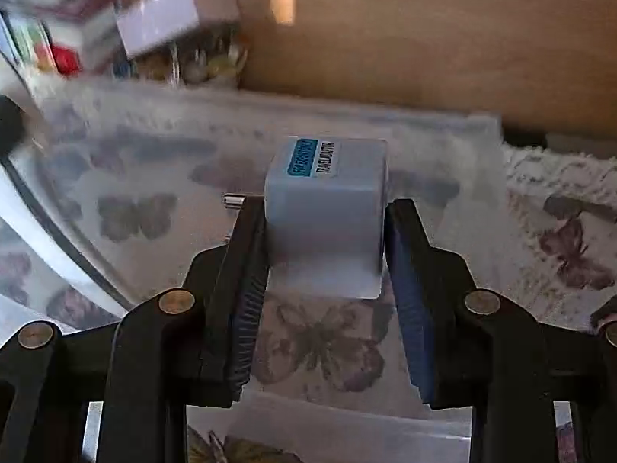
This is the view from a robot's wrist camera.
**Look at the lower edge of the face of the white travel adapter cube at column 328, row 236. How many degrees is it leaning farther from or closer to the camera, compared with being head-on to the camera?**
29° farther from the camera.

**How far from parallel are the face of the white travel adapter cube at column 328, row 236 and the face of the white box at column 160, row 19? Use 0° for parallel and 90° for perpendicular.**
8°.

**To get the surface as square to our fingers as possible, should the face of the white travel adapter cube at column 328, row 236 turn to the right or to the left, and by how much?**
Turn it 6° to the right.

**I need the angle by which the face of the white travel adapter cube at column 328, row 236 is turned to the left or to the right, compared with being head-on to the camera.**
7° to the left.

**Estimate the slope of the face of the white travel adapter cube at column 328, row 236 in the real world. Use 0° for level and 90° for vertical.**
70°.

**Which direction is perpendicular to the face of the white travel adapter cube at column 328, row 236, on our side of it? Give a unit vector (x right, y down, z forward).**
[-0.14, 0.48, -0.87]

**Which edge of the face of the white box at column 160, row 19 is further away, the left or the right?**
The left edge.

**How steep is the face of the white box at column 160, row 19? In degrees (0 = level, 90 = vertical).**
77°.

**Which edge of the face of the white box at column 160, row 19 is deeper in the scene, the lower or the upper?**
The lower edge.

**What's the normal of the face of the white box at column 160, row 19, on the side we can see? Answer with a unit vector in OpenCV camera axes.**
[-0.21, 0.58, -0.79]

